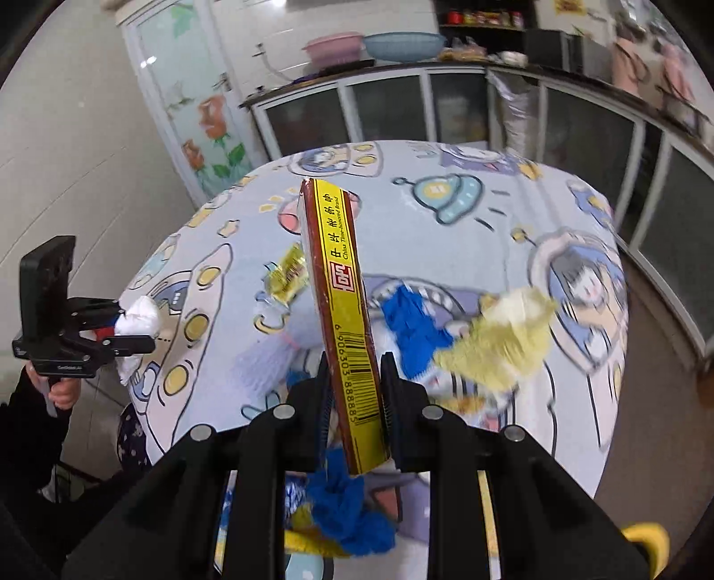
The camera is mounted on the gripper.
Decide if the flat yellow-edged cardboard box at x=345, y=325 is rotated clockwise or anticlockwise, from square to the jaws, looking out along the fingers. Anticlockwise.
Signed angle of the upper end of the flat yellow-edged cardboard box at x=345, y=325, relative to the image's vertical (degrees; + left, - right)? 9
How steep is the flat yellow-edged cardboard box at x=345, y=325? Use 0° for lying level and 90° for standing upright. 30°.
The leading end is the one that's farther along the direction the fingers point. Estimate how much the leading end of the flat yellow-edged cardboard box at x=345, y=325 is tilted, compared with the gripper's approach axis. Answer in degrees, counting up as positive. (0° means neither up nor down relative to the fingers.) 63
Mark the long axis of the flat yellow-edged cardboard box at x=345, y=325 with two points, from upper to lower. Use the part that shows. x=324, y=177 and x=370, y=472
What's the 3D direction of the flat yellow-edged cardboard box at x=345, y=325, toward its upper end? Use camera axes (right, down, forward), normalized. x=-0.16, y=-0.97, z=0.20
